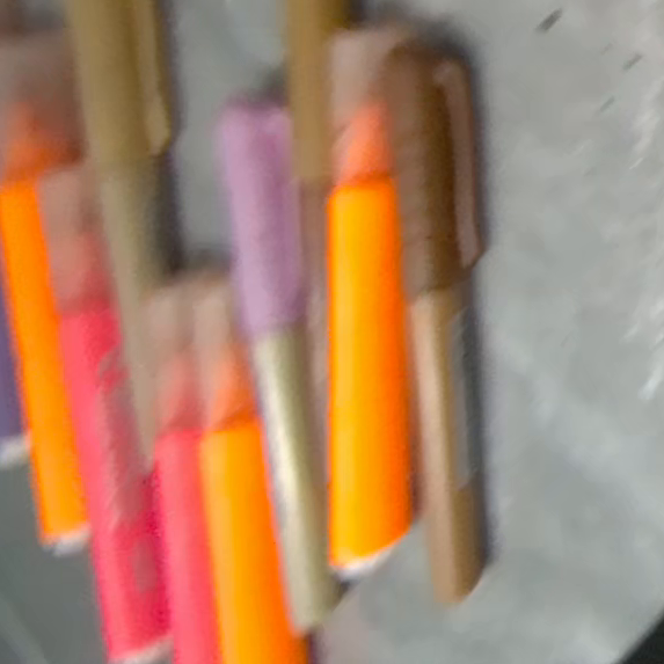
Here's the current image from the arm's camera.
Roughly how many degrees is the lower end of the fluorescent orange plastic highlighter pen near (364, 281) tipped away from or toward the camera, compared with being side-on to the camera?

Away from the camera by 22 degrees

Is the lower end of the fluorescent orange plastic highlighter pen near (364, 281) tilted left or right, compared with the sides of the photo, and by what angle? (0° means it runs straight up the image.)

Right by 2 degrees

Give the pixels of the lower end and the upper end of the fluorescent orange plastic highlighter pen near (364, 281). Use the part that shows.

(374, 566) and (355, 29)

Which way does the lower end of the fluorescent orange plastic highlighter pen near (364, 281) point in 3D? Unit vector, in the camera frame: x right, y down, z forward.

x=0.15, y=0.91, z=0.39

